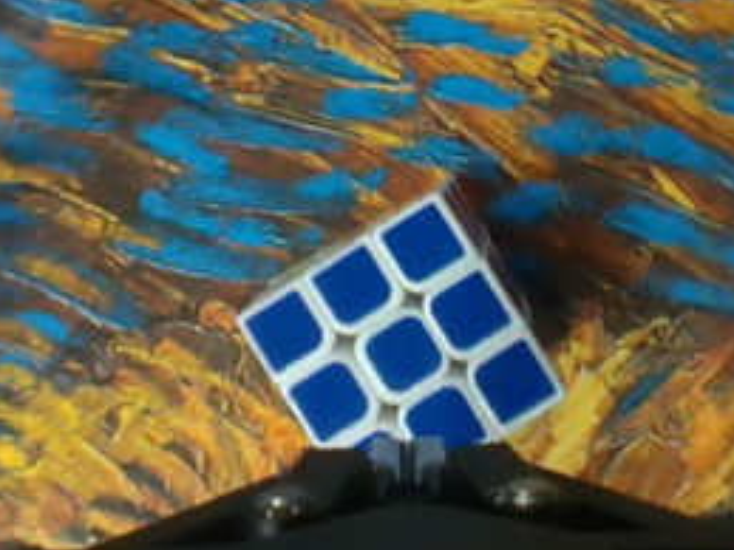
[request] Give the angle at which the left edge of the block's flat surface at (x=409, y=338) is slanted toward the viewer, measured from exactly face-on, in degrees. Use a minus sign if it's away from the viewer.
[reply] -4
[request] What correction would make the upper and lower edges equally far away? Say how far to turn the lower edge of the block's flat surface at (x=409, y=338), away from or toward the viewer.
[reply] Turn it 10 degrees toward the viewer
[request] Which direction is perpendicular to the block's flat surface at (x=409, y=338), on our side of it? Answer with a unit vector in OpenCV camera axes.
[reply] (-0.09, 0.13, -0.99)
